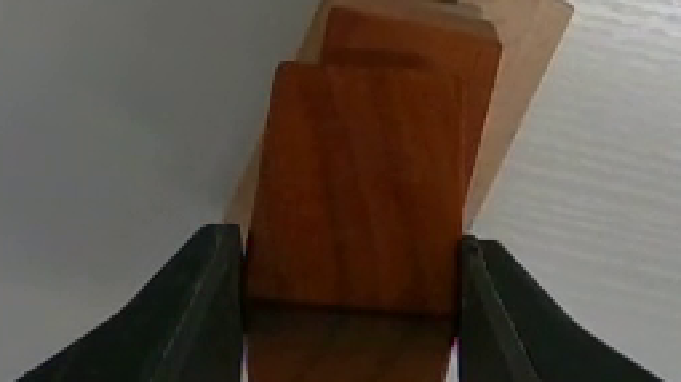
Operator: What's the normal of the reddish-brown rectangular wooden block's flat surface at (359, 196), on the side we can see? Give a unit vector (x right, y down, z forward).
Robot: (-0.01, -0.31, -0.95)
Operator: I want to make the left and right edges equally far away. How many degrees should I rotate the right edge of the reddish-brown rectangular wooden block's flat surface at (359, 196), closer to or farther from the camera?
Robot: 0 degrees
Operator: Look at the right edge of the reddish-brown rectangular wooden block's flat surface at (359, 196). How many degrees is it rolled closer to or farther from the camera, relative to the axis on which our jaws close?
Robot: 0 degrees
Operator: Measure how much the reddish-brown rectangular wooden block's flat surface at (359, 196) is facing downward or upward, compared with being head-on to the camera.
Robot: up by 18 degrees
